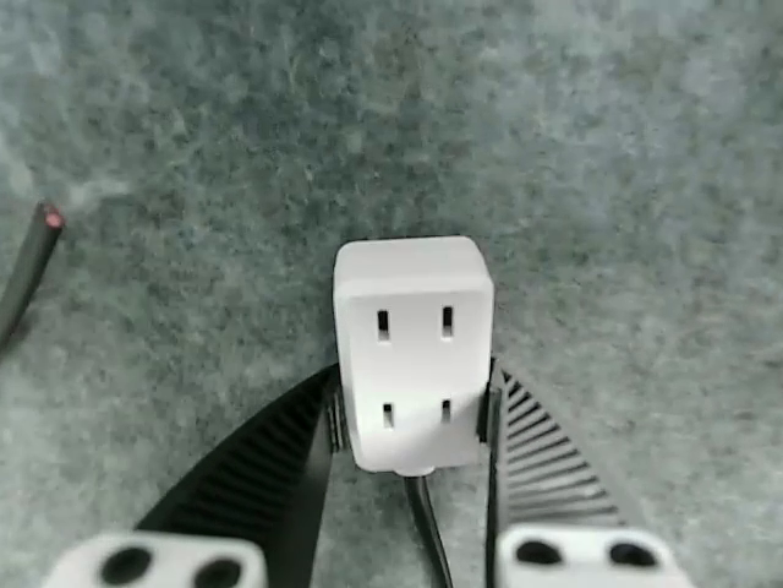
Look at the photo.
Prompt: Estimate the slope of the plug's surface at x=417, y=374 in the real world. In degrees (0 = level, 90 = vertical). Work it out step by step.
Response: Normal (right, down, forward): x=0.04, y=0.47, z=-0.88
Up: x=0.00, y=0.40, z=-0.91
Result: 5 degrees

